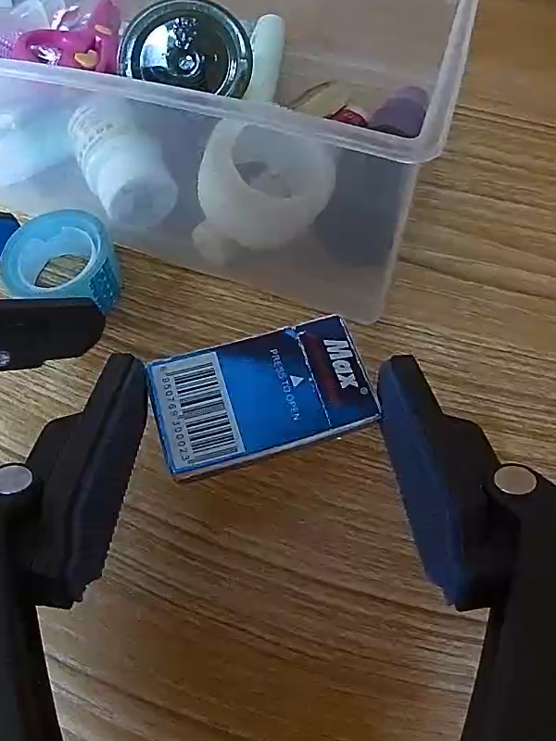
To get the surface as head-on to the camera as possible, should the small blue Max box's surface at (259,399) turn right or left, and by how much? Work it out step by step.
Normal (right, down, forward): x=0.06, y=-0.39, z=-0.92
Result: Turn it 2° left.
